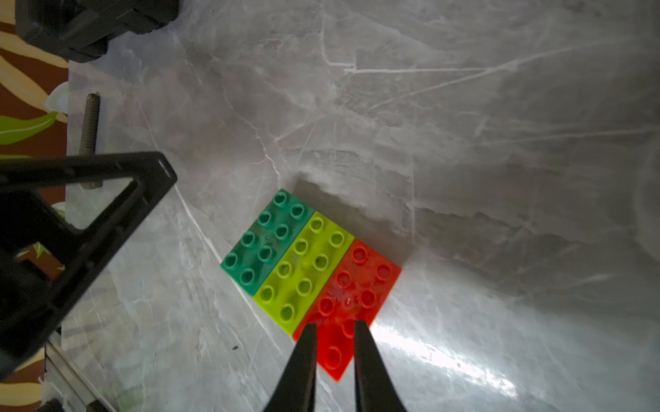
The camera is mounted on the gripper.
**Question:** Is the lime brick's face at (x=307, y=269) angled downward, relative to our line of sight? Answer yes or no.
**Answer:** no

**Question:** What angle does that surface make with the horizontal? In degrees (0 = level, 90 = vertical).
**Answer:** 29 deg

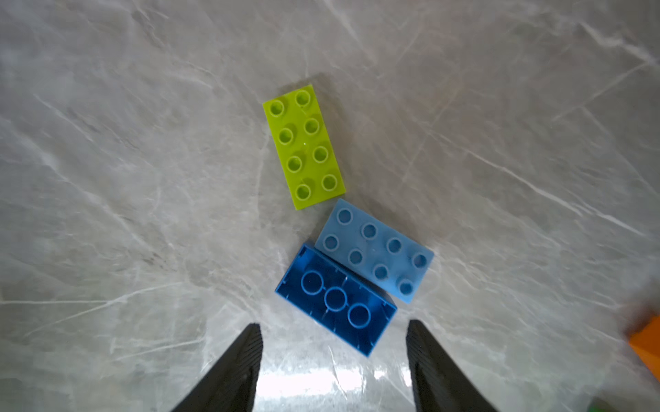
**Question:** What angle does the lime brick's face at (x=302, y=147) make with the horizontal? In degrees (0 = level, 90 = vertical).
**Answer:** 2 deg

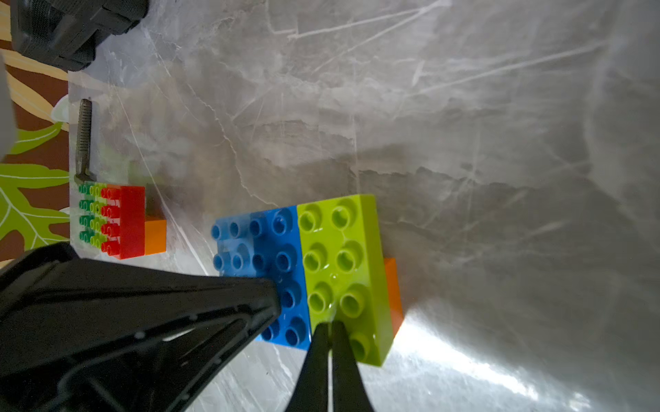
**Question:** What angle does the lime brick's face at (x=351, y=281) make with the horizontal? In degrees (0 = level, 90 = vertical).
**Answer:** 4 deg

